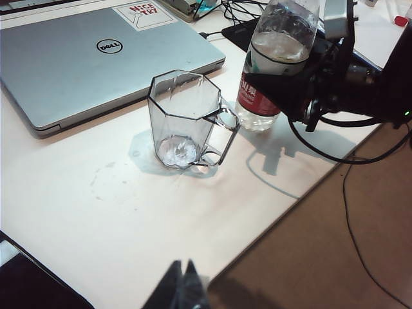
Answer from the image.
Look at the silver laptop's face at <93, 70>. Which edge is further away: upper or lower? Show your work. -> Normal (right, down, forward): [0.16, -0.61, -0.77]
Result: the upper edge
